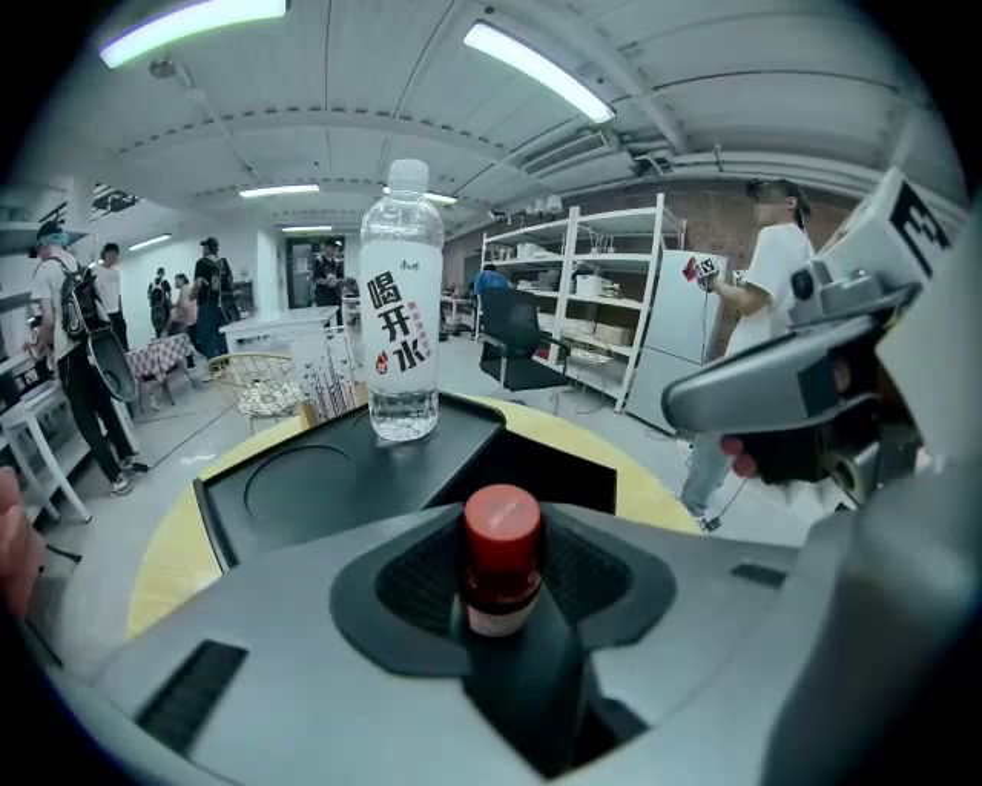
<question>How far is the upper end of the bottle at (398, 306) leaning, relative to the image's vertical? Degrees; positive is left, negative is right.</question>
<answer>-1</answer>
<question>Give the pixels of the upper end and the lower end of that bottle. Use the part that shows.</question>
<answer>(409, 159) and (404, 440)</answer>
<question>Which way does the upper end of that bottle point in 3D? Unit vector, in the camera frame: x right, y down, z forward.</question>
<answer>(0.07, -0.94, -0.33)</answer>
